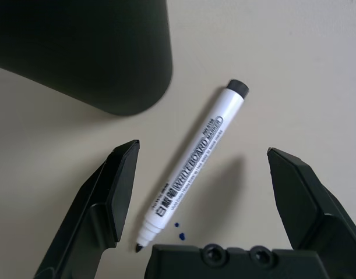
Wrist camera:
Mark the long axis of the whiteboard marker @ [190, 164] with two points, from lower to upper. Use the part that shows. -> [136, 251] and [241, 81]
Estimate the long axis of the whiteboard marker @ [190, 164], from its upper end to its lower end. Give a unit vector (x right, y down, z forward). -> (-0.53, 0.85, -0.05)
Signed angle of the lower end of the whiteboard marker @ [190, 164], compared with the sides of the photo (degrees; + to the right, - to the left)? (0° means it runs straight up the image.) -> -32
